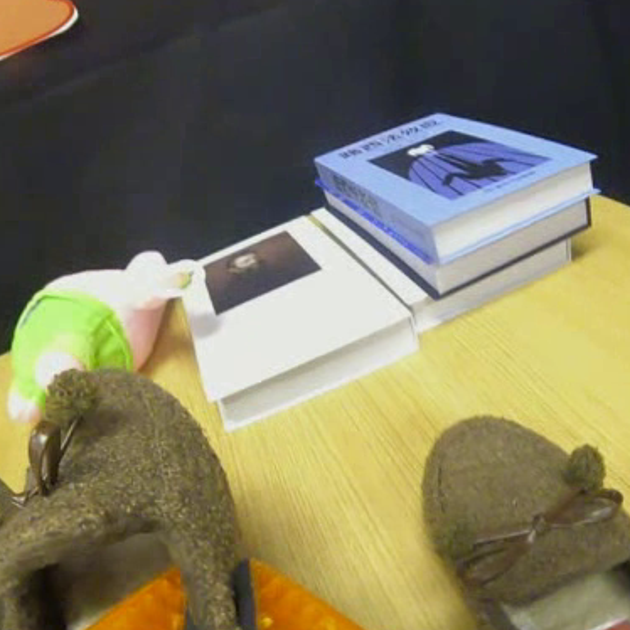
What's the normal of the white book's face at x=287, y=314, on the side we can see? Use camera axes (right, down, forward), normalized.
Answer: (-0.30, -0.78, -0.55)
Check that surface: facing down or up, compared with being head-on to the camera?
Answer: Up.
